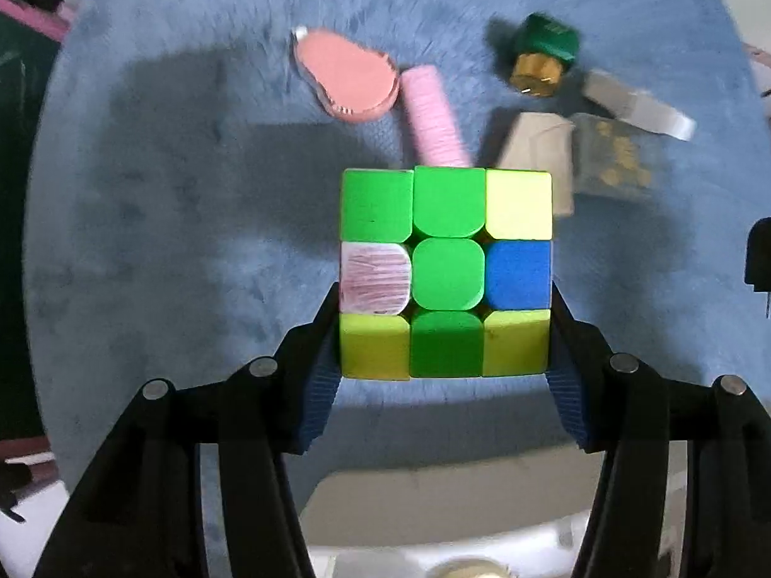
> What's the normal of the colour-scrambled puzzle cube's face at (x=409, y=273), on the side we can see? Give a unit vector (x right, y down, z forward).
(-0.04, 0.14, -0.99)
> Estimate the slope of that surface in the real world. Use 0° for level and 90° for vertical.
6 degrees.
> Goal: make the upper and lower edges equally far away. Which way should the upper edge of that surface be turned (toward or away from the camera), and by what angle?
Turn it 6 degrees away from the camera.
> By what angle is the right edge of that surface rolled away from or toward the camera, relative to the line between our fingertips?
5 degrees away from the camera.
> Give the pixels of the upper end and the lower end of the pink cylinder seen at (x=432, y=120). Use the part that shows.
(x=415, y=66) and (x=448, y=174)
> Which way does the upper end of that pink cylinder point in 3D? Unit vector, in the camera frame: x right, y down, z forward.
(-0.28, -0.96, -0.04)
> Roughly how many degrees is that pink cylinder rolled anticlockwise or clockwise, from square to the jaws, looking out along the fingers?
18 degrees anticlockwise.
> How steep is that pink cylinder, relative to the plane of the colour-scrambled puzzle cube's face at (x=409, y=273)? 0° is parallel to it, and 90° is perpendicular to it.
5 degrees.
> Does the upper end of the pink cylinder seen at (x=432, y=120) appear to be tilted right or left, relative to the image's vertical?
Left.
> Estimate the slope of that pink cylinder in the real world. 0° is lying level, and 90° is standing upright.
1 degree.
